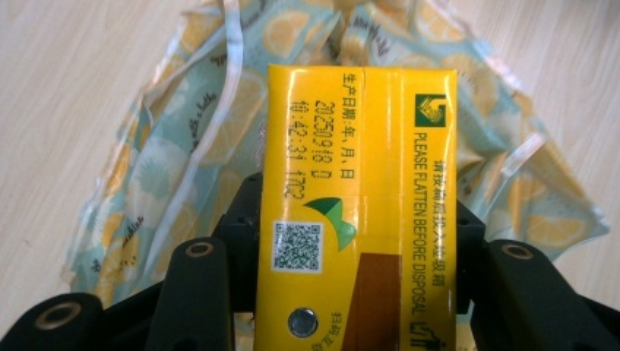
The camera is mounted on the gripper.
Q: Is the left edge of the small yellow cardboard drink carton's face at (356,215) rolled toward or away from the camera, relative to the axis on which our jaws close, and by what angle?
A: 0 degrees
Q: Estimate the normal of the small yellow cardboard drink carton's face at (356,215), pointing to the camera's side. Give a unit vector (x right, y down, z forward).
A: x=0.00, y=-0.11, z=-0.99
